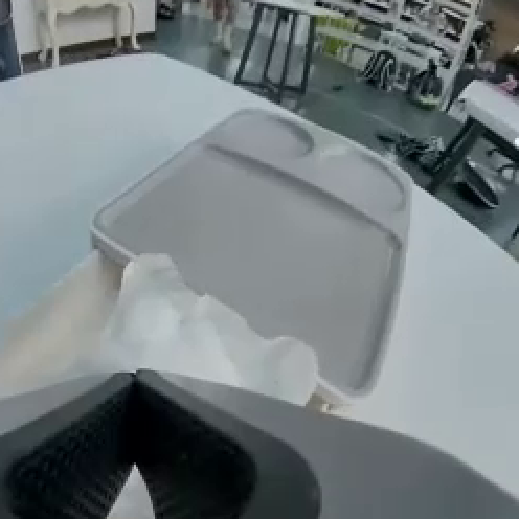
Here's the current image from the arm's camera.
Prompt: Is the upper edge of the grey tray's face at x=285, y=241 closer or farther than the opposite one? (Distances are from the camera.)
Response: farther

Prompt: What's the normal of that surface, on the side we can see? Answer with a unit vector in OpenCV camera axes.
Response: (0.25, -0.56, -0.79)

